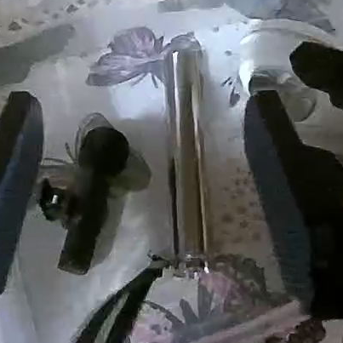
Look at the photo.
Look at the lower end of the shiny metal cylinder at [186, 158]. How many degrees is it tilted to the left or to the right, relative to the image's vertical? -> 3 degrees right
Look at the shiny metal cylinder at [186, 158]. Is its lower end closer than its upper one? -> yes
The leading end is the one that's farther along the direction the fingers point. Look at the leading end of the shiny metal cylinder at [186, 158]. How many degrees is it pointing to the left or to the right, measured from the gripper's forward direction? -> 0 degrees
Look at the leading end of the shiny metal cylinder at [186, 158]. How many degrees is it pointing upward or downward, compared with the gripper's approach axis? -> 25 degrees up
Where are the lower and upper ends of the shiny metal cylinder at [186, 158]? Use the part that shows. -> [192, 269] and [179, 46]
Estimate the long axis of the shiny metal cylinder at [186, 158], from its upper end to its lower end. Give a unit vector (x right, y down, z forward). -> (0.04, 0.89, -0.46)
